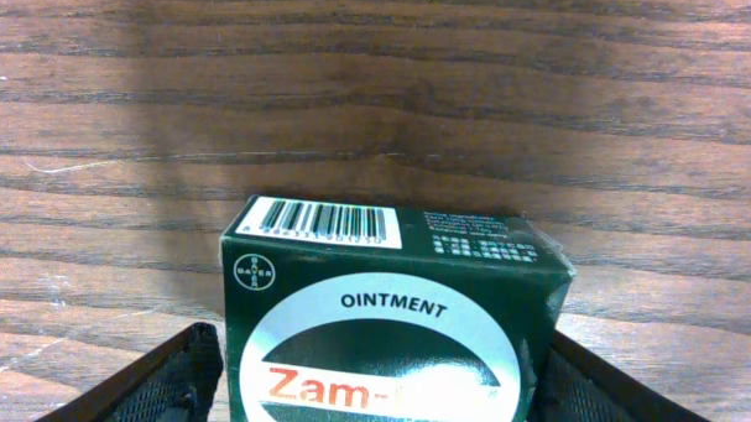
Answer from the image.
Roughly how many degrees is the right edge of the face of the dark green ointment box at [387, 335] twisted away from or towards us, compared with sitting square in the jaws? towards us by 2°
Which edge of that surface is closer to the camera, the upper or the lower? the upper edge
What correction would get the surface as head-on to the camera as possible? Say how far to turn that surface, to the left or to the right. turn it to the left by 2°
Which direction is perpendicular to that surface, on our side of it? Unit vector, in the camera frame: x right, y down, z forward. (0.01, 0.28, -0.96)
